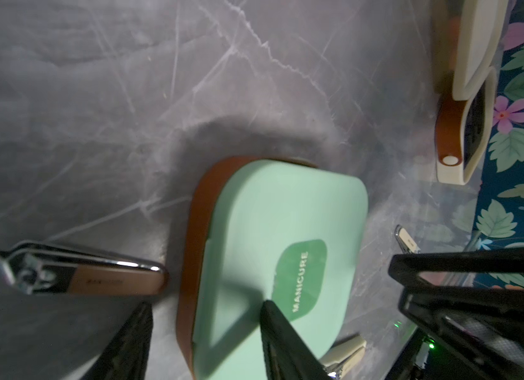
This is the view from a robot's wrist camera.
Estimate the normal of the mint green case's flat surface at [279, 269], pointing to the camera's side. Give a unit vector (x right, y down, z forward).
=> (0.68, 0.15, -0.72)
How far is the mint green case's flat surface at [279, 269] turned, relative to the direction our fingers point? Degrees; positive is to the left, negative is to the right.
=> -30
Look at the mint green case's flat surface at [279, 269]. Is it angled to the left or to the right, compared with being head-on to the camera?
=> right
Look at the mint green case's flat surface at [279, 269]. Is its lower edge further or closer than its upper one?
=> further
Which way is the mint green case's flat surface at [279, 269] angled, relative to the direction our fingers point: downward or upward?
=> up
